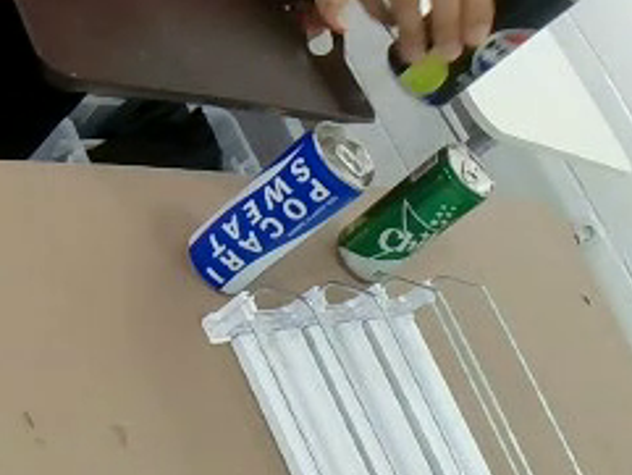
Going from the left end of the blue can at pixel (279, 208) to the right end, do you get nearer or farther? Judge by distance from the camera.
nearer
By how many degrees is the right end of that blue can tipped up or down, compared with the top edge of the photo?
40° up
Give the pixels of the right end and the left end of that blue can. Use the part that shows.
(359, 143) and (200, 276)
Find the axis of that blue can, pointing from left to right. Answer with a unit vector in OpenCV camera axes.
(0.70, -0.55, -0.46)
